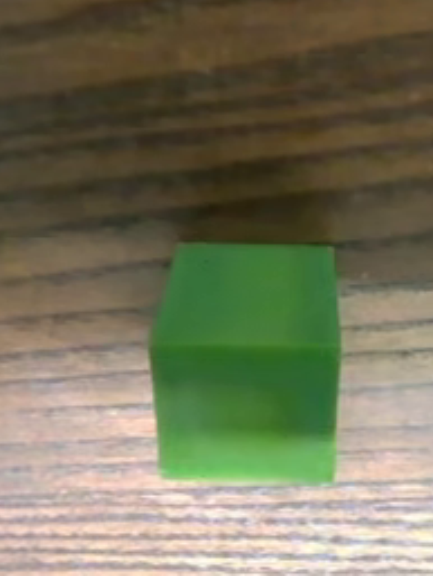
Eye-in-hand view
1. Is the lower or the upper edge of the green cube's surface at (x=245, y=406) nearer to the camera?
upper
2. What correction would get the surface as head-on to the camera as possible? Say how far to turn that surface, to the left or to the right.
turn it 4° right
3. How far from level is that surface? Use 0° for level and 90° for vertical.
4°
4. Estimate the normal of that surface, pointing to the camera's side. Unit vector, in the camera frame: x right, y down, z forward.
[-0.09, 0.49, -0.87]
